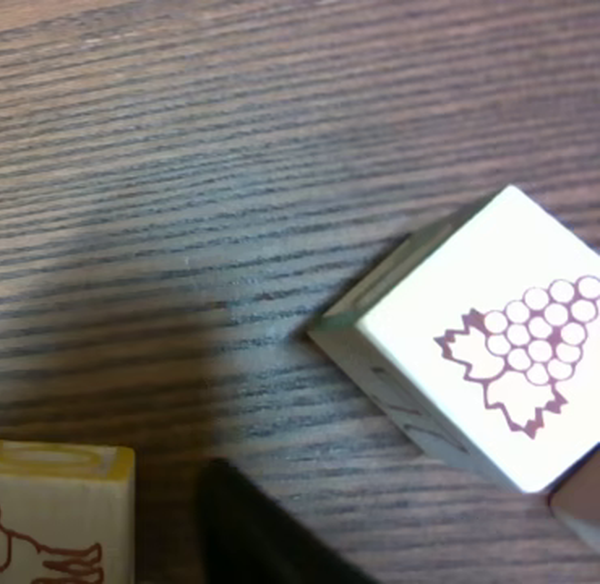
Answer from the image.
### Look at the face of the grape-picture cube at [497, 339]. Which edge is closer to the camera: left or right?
the left edge

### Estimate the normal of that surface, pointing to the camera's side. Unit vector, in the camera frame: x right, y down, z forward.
(0.20, -0.11, -0.97)

